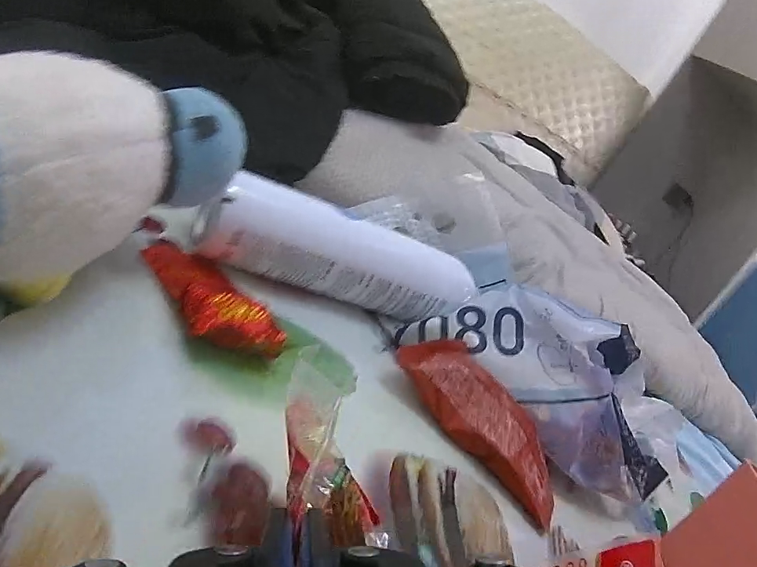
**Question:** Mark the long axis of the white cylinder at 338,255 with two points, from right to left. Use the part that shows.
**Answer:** 471,306 and 204,208

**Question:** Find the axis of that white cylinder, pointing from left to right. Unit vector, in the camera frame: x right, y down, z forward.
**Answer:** x=0.81, y=0.30, z=0.50

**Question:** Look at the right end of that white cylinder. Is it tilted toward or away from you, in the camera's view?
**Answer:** Away

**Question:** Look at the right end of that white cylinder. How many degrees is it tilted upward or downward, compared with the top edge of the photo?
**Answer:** Down by 20 deg

